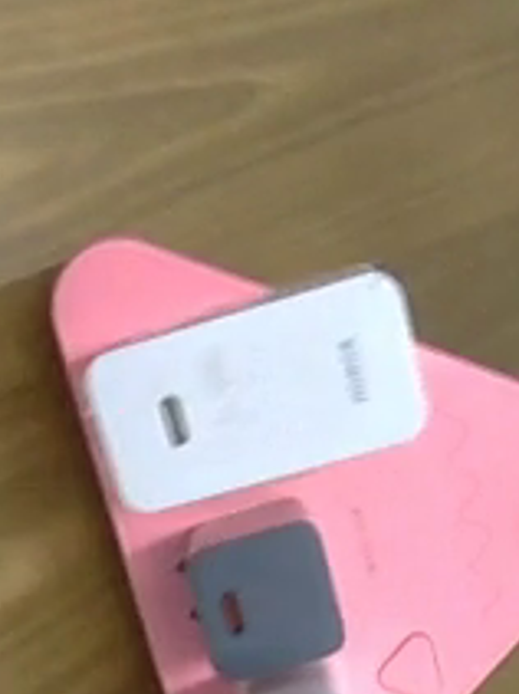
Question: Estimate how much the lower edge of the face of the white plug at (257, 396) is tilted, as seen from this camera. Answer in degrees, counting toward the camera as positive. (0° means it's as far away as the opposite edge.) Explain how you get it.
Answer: Normal (right, down, forward): [-0.03, 0.05, -1.00]
Result: -5

